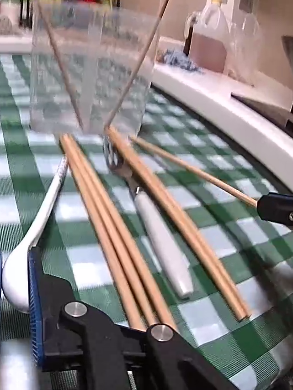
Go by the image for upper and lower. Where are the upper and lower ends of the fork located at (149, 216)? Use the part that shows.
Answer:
(102, 138) and (188, 296)
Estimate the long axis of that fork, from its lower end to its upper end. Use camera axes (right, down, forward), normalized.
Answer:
[-0.37, -0.57, 0.73]
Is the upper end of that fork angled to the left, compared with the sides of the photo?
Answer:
yes
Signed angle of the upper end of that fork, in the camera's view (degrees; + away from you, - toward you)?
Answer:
49
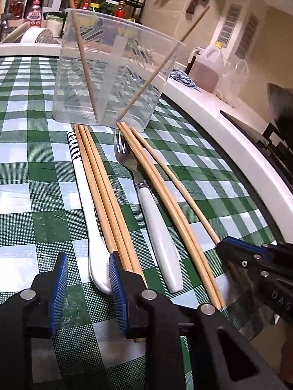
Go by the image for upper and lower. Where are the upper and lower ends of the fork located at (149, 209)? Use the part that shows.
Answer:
(114, 130) and (178, 291)
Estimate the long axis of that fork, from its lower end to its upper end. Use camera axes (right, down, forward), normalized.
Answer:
[-0.31, -0.72, 0.62]
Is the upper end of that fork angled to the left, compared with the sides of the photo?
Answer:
yes
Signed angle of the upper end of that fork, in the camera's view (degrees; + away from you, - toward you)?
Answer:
42
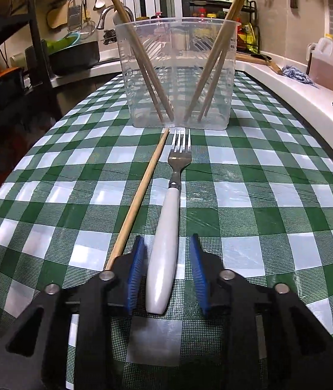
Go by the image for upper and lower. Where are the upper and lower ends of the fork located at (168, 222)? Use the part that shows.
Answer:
(182, 129) and (153, 313)
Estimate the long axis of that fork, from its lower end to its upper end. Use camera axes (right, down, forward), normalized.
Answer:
[0.13, -0.69, 0.71]
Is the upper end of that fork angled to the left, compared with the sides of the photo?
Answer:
no
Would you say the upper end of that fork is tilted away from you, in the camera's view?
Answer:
yes
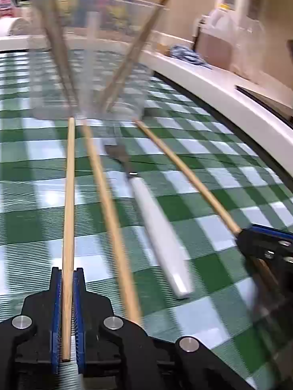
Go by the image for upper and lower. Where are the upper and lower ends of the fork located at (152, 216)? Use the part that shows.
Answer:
(111, 138) and (187, 296)
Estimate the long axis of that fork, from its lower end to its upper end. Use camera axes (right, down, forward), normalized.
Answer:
[-0.34, -0.64, 0.69]
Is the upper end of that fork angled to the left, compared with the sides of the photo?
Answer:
yes
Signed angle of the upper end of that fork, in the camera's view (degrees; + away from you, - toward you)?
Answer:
45
